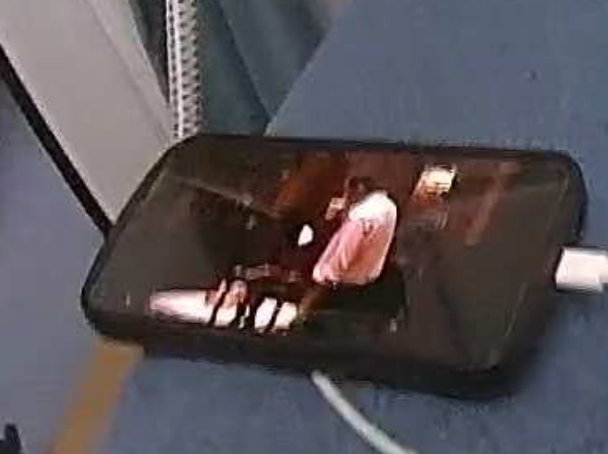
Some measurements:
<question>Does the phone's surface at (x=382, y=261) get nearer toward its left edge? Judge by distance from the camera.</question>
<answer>No.</answer>
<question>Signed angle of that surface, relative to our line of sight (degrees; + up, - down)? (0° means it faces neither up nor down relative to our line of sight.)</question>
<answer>45</answer>
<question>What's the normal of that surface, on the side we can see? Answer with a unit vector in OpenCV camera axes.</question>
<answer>[-0.39, -0.69, -0.61]</answer>
